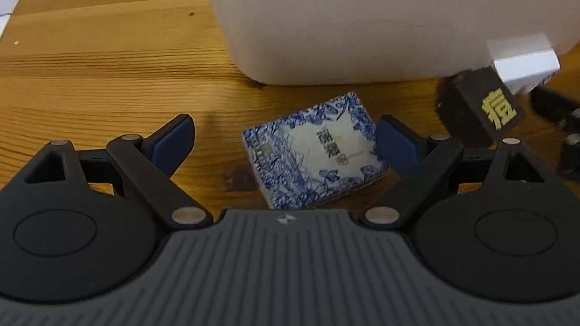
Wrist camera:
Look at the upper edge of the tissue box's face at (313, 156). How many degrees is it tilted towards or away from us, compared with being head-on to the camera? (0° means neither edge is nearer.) 17 degrees away
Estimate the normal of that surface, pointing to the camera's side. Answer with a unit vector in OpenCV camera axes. (0.00, -0.27, -0.96)
